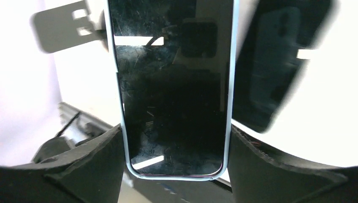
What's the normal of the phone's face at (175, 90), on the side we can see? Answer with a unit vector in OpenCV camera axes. [-0.06, 0.27, -0.96]
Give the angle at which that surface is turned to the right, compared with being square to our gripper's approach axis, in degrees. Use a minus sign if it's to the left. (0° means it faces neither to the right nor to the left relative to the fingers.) -4
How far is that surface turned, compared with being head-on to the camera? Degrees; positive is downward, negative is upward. 12
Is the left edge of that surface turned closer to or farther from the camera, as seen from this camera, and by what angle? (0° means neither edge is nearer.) Farther from the camera by 4°
